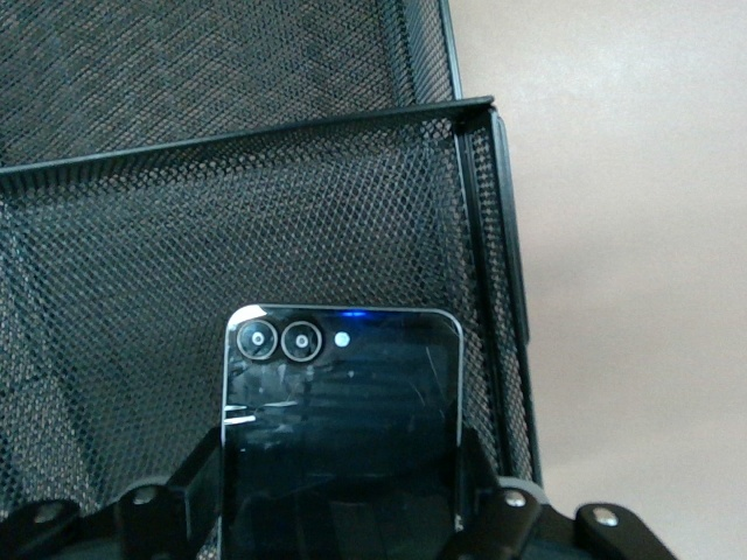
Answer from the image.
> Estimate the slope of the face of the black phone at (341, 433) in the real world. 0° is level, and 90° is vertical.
12°
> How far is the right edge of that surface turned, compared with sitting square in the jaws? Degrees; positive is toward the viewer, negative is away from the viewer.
0
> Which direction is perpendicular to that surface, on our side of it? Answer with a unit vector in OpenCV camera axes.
(0.01, -0.04, -1.00)
